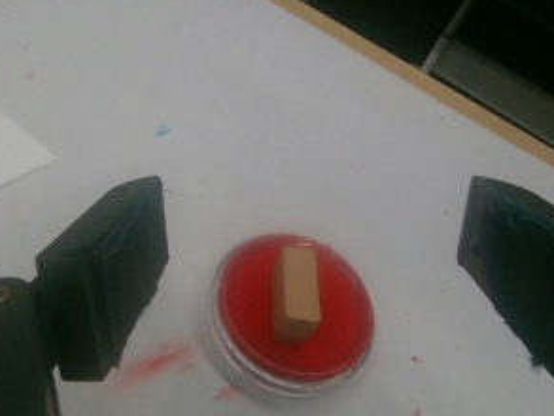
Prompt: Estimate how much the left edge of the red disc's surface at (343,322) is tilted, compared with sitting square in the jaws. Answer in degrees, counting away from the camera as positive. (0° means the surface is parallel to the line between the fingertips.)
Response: -16

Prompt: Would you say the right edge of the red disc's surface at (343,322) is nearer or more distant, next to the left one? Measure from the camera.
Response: more distant

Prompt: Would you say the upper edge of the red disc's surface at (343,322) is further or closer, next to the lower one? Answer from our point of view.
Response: further

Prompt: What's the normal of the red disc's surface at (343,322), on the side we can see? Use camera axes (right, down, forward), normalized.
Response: x=0.28, y=-0.65, z=-0.70

